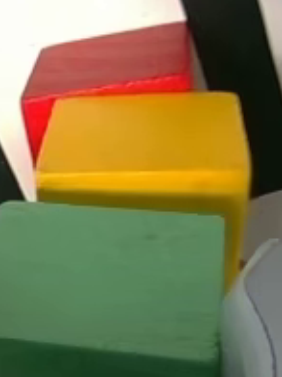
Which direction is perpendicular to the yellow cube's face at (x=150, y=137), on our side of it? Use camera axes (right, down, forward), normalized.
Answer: x=-0.04, y=-0.86, z=-0.50
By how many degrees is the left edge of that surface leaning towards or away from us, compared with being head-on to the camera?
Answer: 5° away from us
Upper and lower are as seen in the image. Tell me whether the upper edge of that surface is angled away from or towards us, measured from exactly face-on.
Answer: Away from us
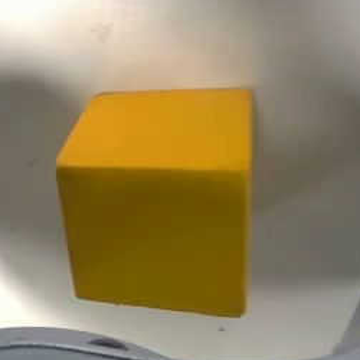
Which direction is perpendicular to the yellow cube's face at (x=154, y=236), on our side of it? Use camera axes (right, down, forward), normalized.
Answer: x=-0.09, y=0.47, z=-0.88
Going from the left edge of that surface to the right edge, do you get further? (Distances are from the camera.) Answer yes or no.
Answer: No
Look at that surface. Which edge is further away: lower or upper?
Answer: The lower edge
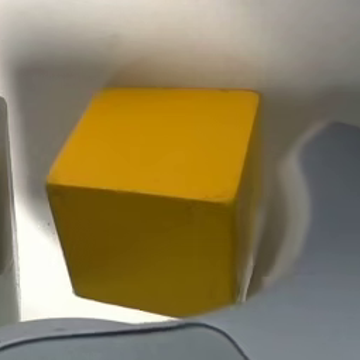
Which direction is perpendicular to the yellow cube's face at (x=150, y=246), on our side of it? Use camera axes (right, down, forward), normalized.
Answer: x=-0.16, y=0.57, z=-0.81
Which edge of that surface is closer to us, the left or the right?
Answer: The right edge
